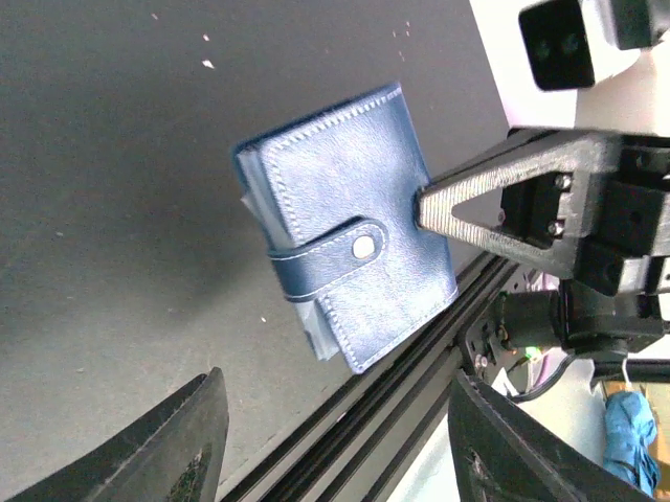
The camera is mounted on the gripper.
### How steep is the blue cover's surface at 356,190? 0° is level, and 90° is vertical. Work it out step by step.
Normal (right, down, forward): (0.48, 0.15, -0.86)
Up: (0.70, -0.17, -0.69)
Result: 24 degrees

